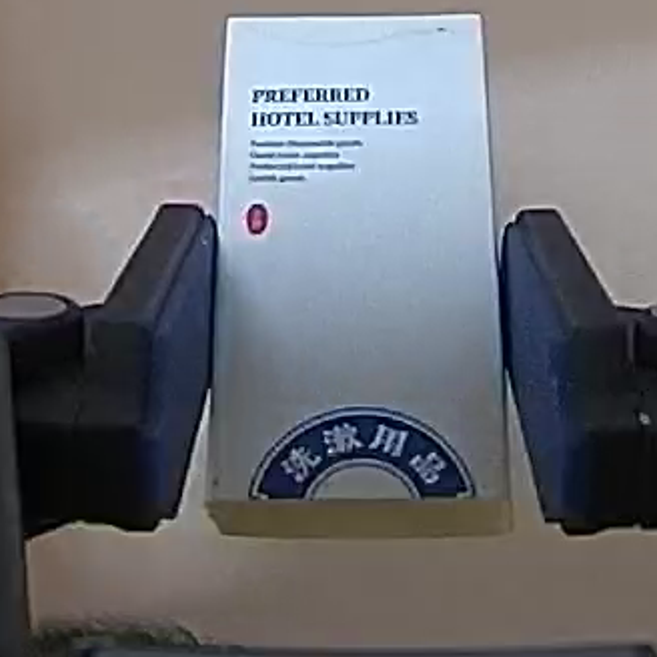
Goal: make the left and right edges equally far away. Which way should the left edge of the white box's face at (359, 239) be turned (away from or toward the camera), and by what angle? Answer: Turn it away from the camera by 1°.
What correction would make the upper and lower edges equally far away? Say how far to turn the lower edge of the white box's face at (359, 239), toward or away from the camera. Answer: Turn it away from the camera by 29°.
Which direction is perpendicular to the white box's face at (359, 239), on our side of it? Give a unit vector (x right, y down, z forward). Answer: x=-0.01, y=-0.43, z=-0.90
